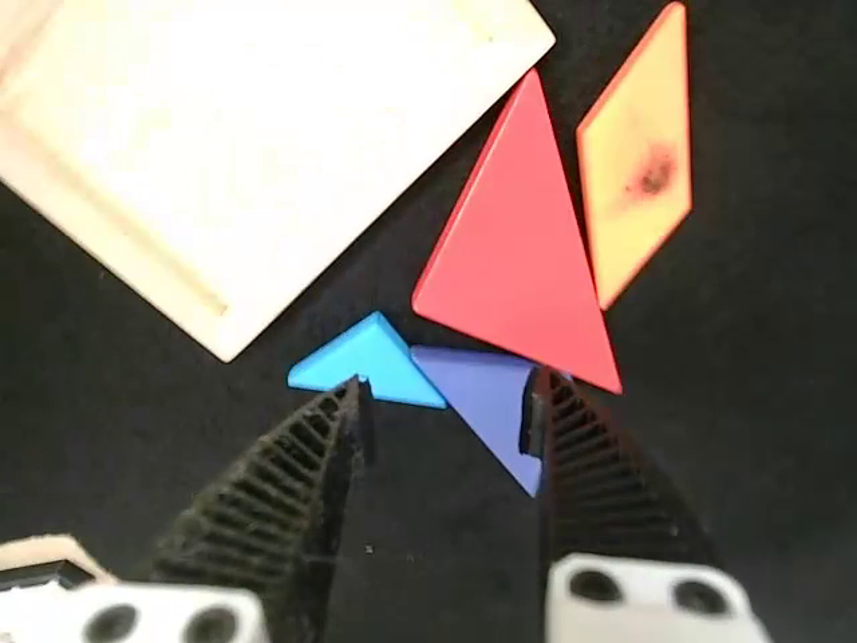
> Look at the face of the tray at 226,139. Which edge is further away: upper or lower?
Lower.
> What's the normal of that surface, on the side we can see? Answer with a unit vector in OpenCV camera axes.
[0.01, 0.43, -0.90]
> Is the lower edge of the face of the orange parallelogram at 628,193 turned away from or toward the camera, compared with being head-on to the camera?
Away.
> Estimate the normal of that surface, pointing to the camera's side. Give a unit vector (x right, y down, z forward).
[-0.11, 0.49, -0.86]
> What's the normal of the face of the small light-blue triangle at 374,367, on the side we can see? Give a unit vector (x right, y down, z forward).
[0.02, 0.50, -0.87]
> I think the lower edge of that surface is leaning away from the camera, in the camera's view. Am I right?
Yes.
